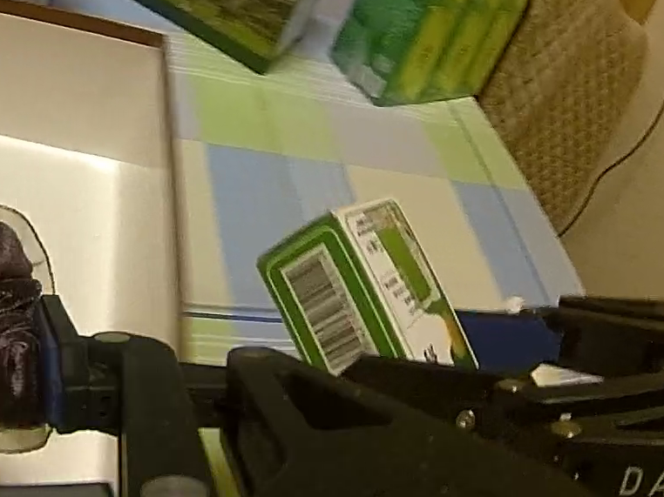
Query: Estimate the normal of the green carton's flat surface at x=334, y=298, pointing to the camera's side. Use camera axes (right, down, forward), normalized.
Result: x=-0.22, y=0.02, z=-0.98
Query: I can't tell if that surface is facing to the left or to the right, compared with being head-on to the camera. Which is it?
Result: to the left
